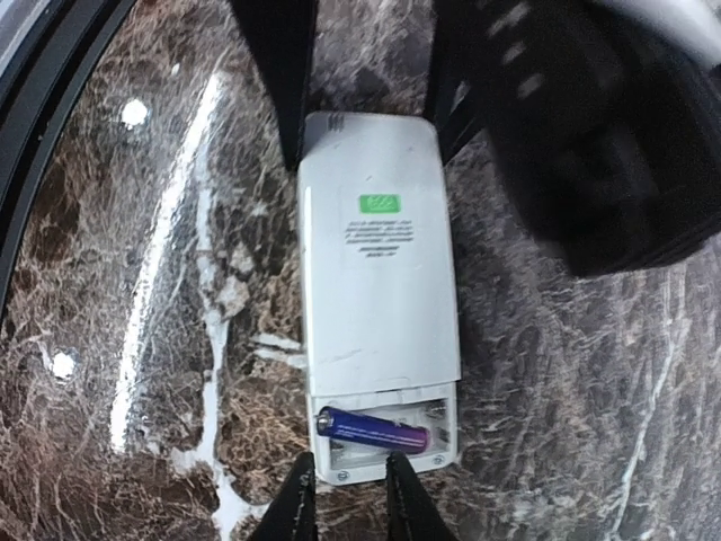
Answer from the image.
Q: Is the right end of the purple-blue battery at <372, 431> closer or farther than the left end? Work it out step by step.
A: Ends: right <429, 443>; left <316, 418>
Axis, left to right (right, down, forward): x=0.88, y=0.36, z=0.31
Result: Farther.
